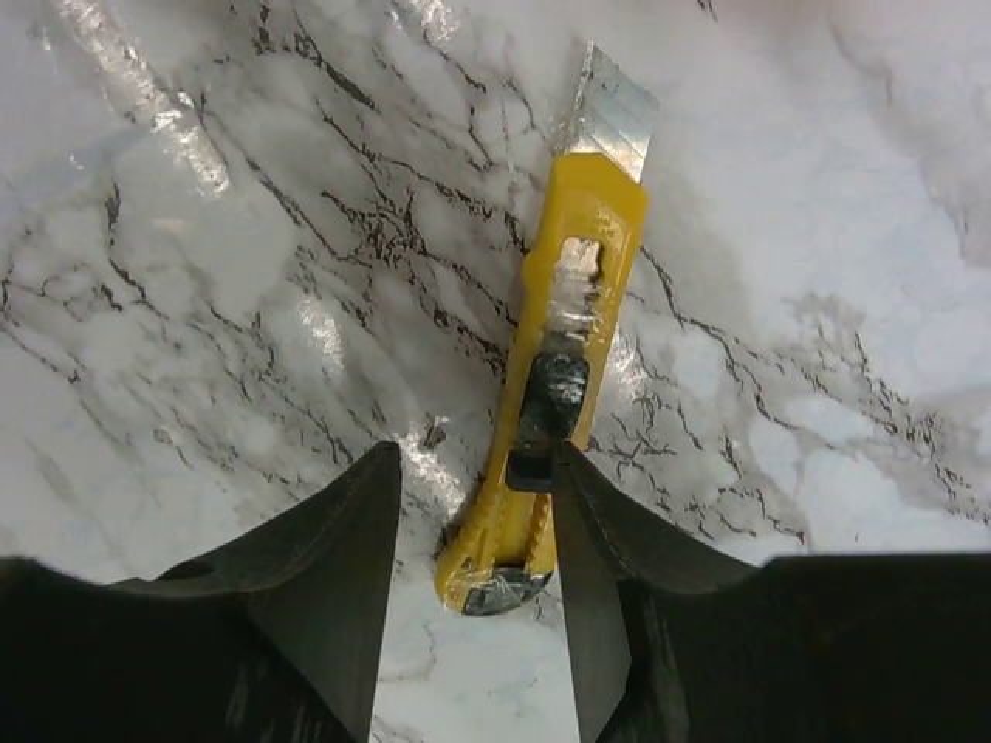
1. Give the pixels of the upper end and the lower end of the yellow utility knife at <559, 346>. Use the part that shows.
<639, 56> and <482, 618>
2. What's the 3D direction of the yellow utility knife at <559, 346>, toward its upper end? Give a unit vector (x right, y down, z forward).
x=0.23, y=-0.92, z=-0.33
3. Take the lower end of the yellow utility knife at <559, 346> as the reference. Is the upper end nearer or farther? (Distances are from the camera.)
nearer
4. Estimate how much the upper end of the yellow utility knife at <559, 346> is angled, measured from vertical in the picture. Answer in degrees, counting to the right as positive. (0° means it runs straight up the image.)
16
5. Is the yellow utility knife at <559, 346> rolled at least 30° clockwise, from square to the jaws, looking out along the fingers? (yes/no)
no
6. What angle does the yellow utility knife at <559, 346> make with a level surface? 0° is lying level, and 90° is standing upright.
3°
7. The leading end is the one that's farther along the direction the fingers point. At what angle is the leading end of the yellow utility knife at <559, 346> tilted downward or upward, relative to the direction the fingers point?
upward by 60°
